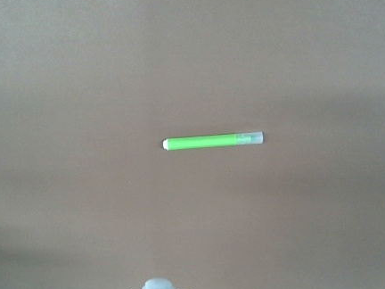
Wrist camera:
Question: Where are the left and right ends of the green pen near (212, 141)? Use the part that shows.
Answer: (163, 144) and (263, 137)

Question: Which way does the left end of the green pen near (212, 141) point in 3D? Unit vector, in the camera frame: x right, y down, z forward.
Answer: (-1.00, 0.07, 0.04)

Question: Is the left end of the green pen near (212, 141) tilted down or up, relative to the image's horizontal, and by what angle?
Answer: down by 4 deg

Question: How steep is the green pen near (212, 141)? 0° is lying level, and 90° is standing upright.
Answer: 0 deg

